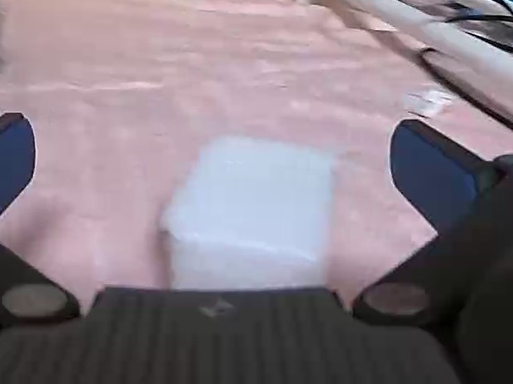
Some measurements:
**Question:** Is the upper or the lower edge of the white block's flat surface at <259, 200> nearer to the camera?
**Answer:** The lower edge.

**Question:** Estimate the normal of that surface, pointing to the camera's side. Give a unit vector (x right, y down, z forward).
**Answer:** x=0.10, y=-0.83, z=-0.55

